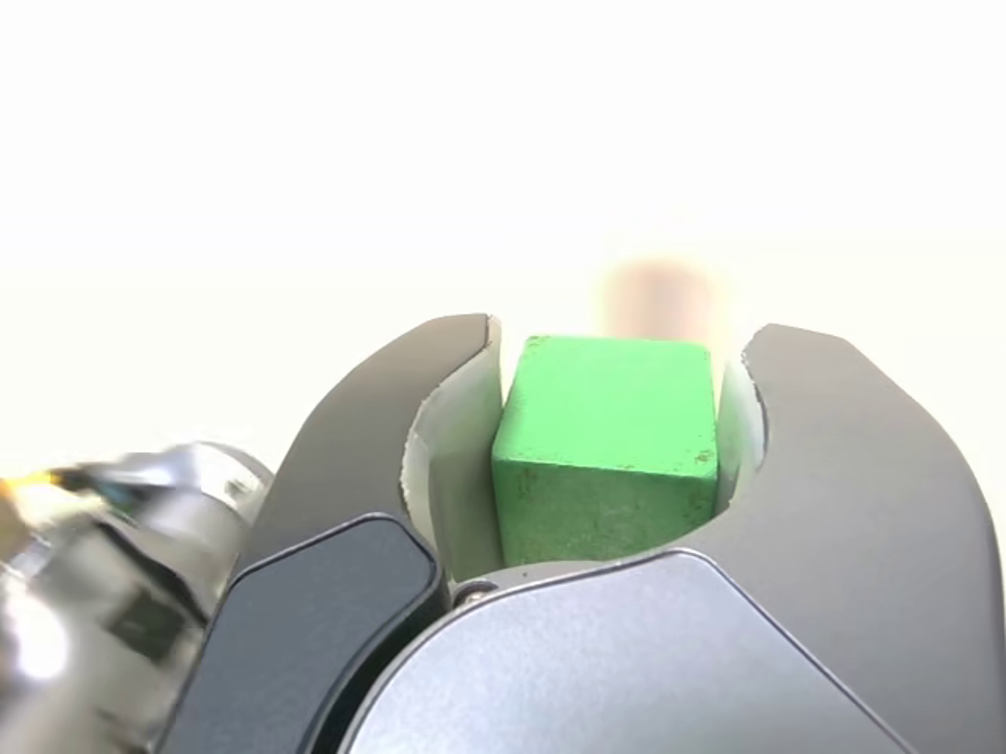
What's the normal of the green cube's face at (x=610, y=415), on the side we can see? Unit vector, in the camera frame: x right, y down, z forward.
(-0.07, -0.72, -0.69)
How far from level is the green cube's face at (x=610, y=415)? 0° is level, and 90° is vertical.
74 degrees.
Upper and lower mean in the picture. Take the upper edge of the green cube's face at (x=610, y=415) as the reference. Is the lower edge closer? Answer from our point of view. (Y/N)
Y
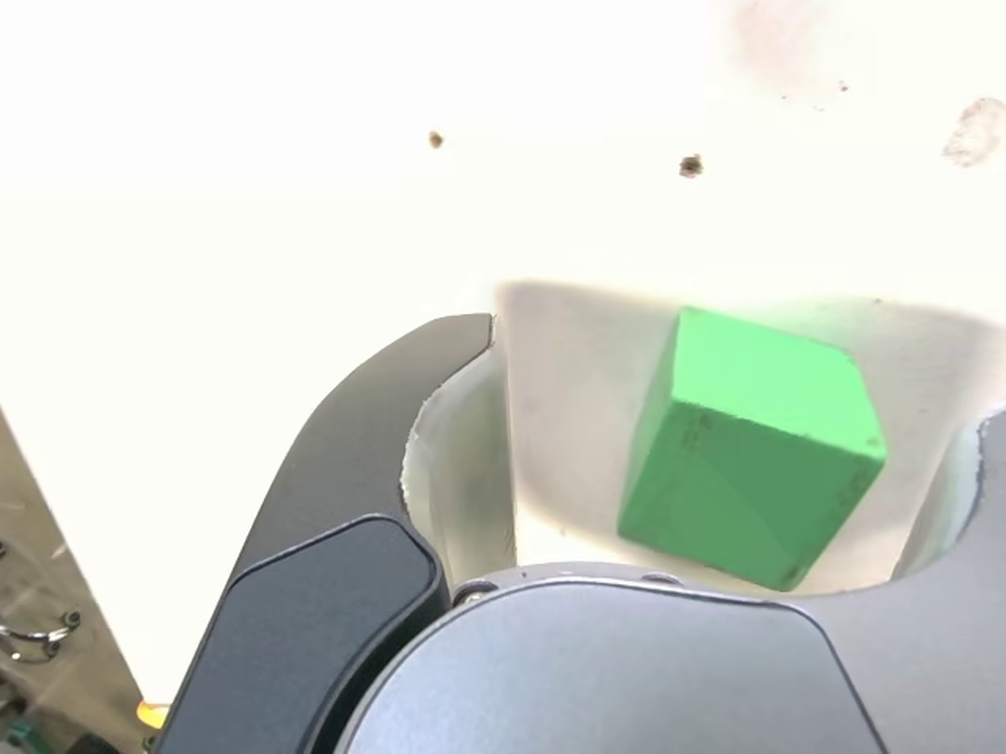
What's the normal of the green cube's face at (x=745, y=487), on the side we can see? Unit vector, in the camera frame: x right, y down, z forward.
(-0.29, 0.48, -0.82)
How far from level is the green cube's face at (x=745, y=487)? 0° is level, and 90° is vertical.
1 degree.
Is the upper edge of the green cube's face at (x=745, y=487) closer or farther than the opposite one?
Closer.
